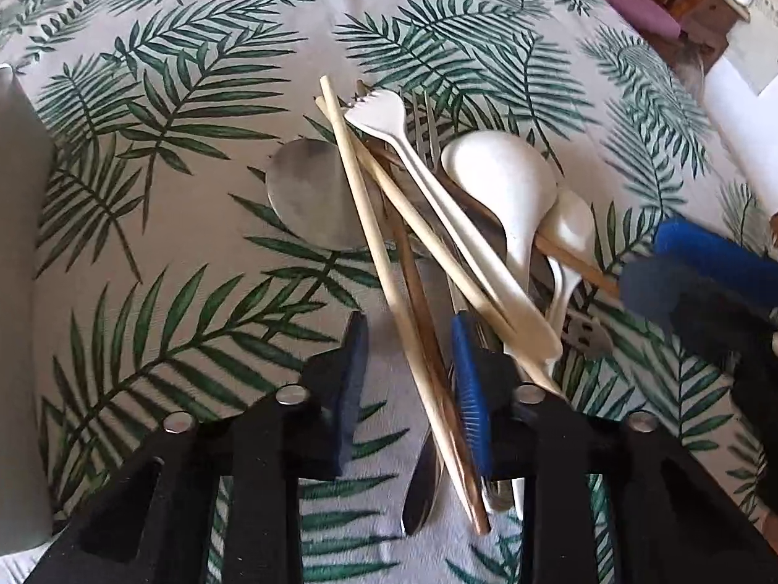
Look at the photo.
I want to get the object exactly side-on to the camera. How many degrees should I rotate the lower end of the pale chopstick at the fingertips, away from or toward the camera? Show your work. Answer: Ends: lower (x=485, y=534); upper (x=322, y=76)
Axis, upper to lower (right, down, forward): [0.32, 0.93, -0.18]
Result: turn it away from the camera by 12°
